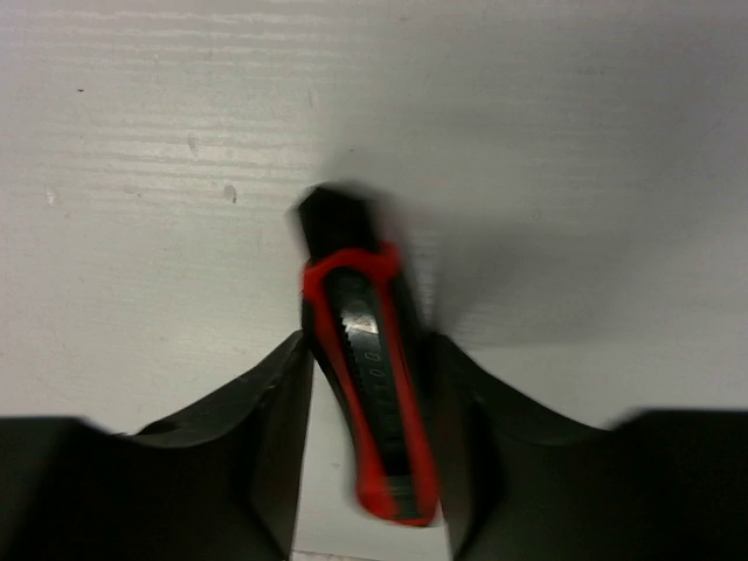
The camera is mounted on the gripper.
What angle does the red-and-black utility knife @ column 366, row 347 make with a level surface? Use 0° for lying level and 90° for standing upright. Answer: 16 degrees
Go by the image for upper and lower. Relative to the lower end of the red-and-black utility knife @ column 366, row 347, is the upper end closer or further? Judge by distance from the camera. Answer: Closer
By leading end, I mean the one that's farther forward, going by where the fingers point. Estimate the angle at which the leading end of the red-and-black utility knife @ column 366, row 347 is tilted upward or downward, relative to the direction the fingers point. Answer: Up by 61 degrees
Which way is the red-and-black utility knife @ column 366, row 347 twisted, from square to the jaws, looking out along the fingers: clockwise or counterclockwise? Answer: CCW
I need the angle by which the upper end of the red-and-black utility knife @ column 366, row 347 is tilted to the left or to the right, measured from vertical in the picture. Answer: Left by 13 degrees
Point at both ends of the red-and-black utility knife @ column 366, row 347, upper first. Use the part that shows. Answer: column 327, row 183 and column 409, row 529
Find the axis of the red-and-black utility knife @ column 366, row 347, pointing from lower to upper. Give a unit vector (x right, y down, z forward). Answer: (-0.20, -0.92, -0.34)
